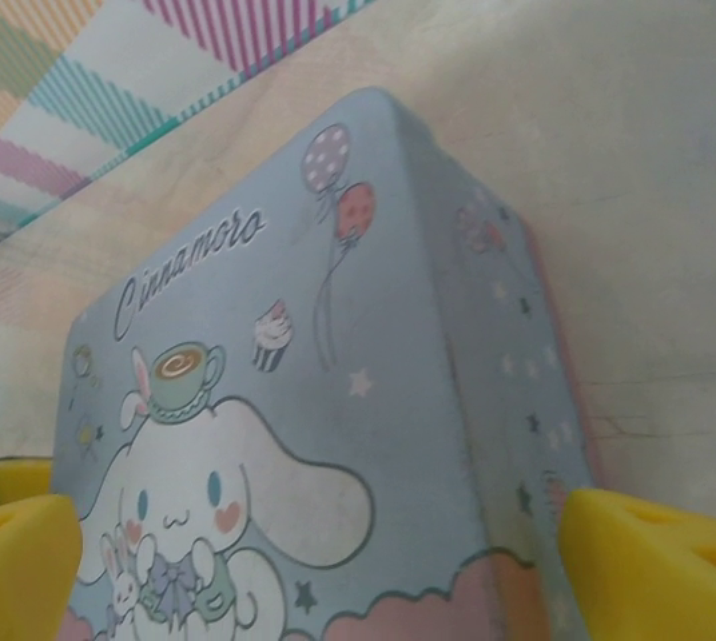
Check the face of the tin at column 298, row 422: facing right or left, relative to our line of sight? Left.
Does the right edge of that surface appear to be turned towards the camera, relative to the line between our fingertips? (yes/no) Yes.
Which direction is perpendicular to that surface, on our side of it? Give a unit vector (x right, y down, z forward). x=-0.64, y=-0.22, z=-0.74
